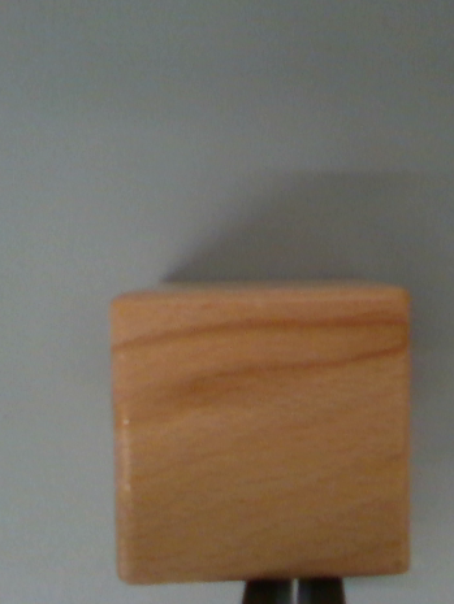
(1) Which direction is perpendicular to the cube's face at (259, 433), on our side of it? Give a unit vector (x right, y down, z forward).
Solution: (-0.06, 0.11, -0.99)
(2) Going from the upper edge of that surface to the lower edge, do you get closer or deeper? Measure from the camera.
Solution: deeper
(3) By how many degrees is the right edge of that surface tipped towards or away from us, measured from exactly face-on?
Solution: 1° towards us
